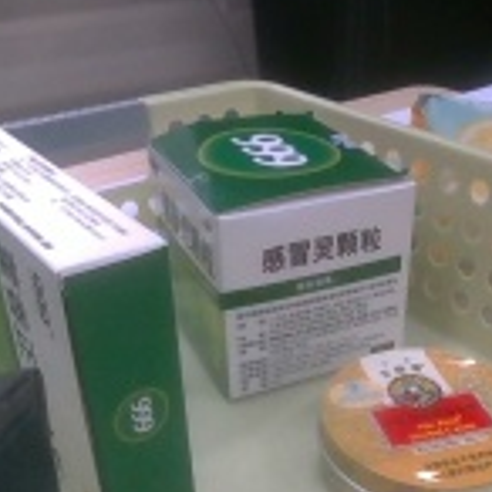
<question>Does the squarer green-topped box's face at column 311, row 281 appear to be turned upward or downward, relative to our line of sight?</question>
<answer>Downward.</answer>
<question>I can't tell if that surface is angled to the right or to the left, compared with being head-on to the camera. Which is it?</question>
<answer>To the right.</answer>
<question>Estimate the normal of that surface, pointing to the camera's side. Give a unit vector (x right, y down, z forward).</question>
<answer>x=0.35, y=0.37, z=-0.86</answer>
